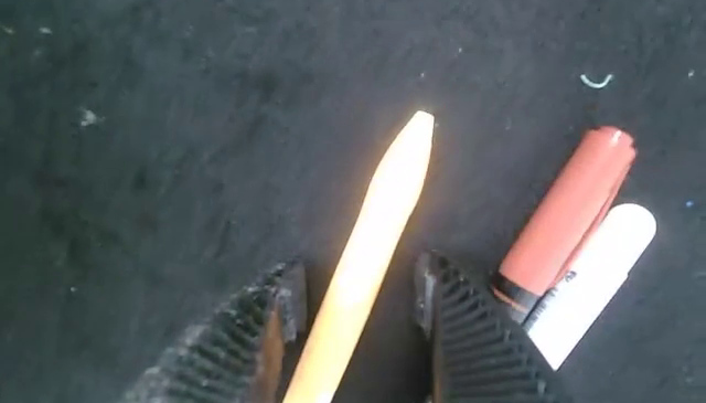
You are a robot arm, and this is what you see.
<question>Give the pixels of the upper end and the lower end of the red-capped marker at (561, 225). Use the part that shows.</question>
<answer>(625, 132) and (503, 311)</answer>
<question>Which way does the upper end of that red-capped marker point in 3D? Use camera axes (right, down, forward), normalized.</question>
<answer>x=0.51, y=-0.85, z=-0.13</answer>
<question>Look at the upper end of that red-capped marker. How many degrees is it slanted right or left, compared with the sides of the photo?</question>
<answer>Right by 34°</answer>
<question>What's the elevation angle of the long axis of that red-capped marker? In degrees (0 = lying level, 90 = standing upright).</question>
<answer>1°</answer>
